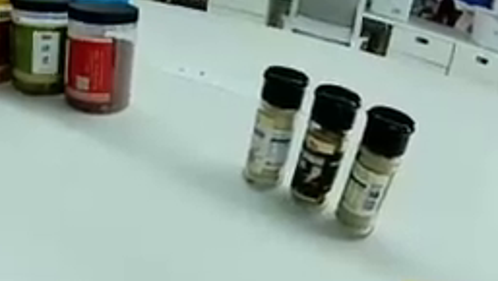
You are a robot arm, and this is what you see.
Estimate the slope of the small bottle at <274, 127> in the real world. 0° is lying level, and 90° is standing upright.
89°
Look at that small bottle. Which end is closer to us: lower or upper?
the upper end
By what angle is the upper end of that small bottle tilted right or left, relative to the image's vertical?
right by 14°
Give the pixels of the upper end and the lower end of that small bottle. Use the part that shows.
<288, 68> and <258, 187>
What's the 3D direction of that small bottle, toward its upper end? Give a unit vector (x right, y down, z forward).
[0.21, -0.89, -0.41]
